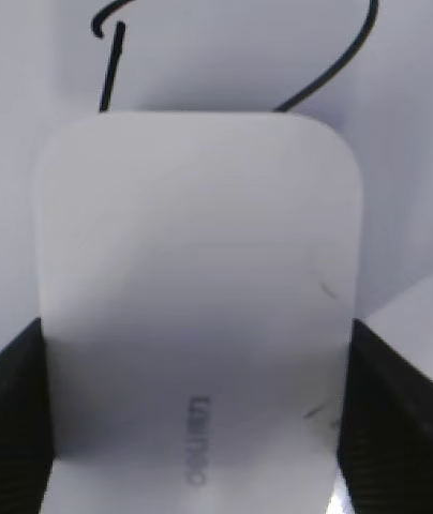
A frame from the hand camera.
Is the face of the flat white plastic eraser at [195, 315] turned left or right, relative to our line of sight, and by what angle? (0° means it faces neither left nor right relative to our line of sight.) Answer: right by 1 degree
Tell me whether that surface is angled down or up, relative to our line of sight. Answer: down
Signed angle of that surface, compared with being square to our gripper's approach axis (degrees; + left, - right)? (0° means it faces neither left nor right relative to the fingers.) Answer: 1
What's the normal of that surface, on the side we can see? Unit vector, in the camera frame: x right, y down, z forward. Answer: (0.05, 0.29, -0.96)
